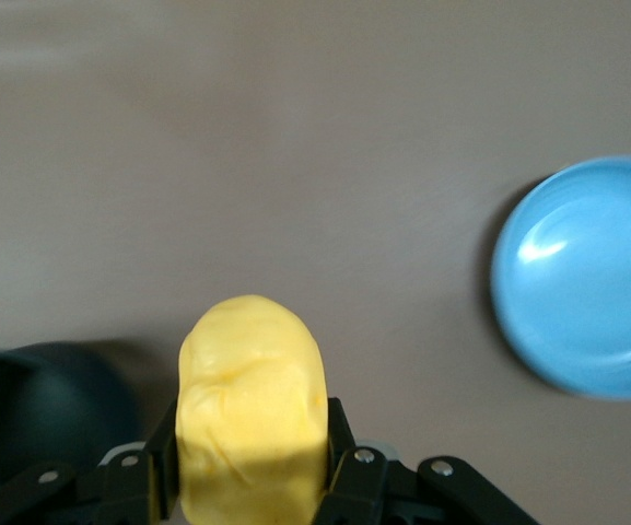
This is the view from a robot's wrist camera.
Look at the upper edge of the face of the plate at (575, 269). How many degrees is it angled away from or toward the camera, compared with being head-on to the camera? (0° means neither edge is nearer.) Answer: 2° away from the camera.
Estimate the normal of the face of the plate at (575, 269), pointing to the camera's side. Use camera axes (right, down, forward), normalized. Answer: x=0.06, y=-0.05, z=-1.00
